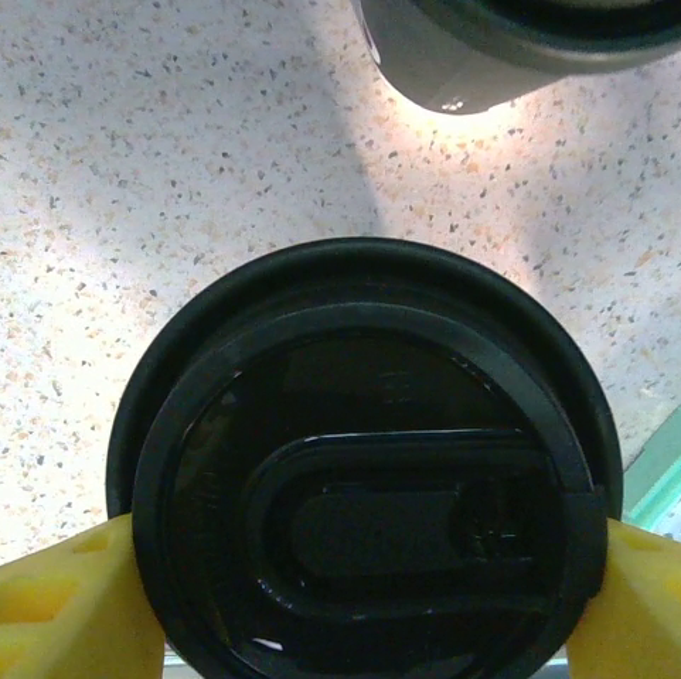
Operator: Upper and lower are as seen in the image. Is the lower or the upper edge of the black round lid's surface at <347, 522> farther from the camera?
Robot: Lower.
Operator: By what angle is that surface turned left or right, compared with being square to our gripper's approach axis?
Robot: 3 degrees left.
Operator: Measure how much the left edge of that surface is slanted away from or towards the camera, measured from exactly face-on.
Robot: 4 degrees away.
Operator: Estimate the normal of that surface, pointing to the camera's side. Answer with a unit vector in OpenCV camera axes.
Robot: [-0.08, 0.13, -0.99]
